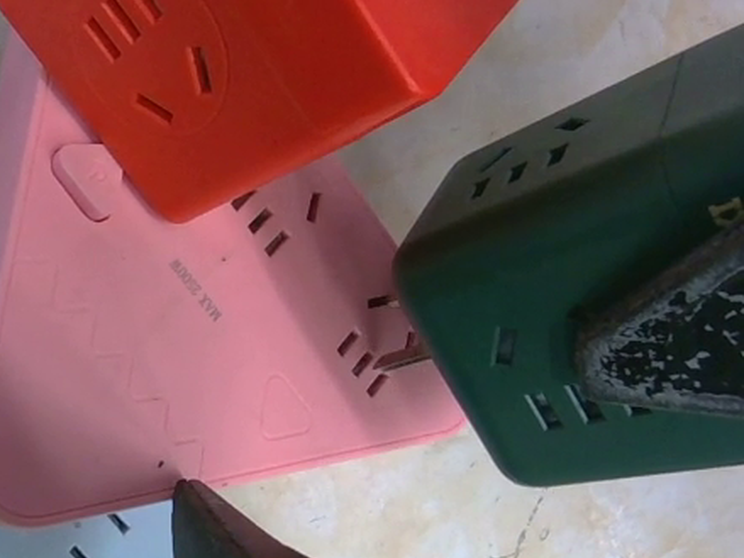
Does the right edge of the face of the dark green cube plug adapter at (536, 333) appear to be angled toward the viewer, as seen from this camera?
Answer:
Yep.
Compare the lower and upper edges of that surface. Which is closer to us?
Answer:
Upper.
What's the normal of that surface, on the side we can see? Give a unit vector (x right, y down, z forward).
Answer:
[-0.30, 0.42, -0.86]
